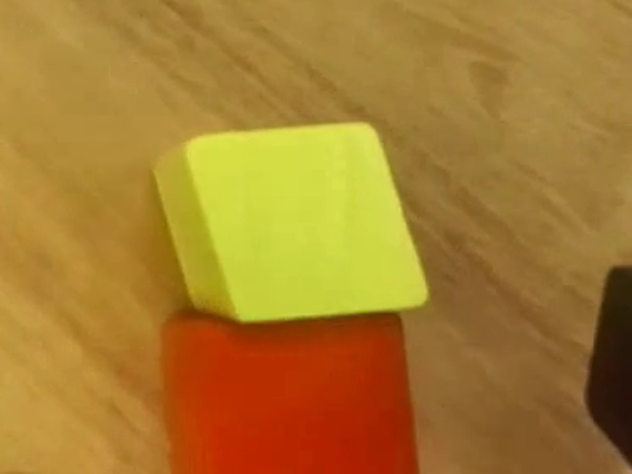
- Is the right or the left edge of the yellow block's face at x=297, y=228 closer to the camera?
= left
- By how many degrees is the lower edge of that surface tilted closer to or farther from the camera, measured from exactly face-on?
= 2 degrees closer
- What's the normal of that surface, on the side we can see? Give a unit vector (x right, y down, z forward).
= x=0.25, y=-0.03, z=-0.97
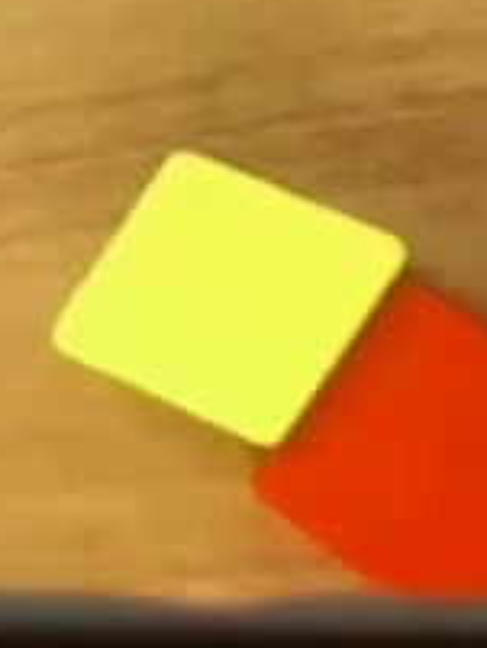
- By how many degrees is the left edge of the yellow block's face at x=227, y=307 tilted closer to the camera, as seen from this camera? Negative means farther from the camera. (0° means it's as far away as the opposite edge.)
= -2
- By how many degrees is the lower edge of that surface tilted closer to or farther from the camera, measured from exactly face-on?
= 1 degree farther
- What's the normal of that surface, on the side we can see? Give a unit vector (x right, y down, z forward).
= x=-0.02, y=0.03, z=-1.00
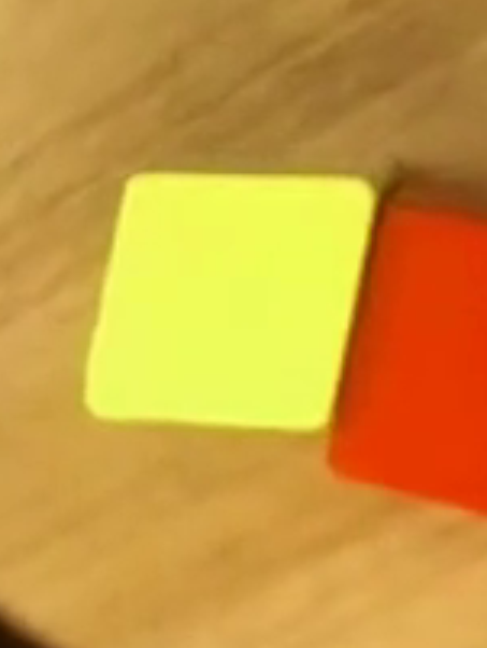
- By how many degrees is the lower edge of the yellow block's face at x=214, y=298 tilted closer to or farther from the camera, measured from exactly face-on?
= 9 degrees farther
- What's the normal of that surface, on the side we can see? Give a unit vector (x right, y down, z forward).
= x=-0.16, y=0.16, z=-0.97
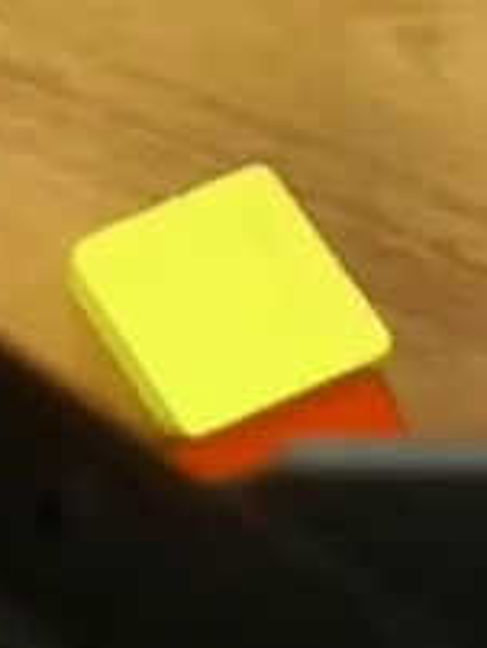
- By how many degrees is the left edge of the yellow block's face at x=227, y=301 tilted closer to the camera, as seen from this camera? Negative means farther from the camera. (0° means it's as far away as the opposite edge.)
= 4
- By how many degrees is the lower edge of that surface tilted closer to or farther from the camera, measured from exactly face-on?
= 3 degrees closer
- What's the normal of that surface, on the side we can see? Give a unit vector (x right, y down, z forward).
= x=0.07, y=-0.05, z=-1.00
